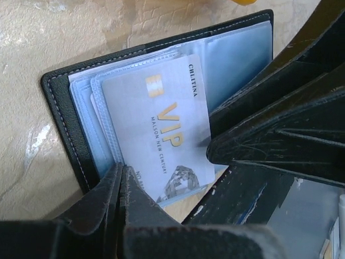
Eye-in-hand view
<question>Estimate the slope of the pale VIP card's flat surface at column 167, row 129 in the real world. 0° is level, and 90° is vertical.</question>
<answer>32 degrees</answer>
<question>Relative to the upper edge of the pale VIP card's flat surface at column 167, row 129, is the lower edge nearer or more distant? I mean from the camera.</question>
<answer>More distant</answer>
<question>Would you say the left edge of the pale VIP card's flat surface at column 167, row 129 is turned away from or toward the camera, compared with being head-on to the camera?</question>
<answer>Toward the camera</answer>
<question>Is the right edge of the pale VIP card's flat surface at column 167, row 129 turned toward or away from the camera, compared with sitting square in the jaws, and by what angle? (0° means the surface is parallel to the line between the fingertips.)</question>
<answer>Away from the camera by 14 degrees</answer>
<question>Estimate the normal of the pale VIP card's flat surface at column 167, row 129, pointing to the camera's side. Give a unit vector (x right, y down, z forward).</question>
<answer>(0.37, 0.36, -0.85)</answer>
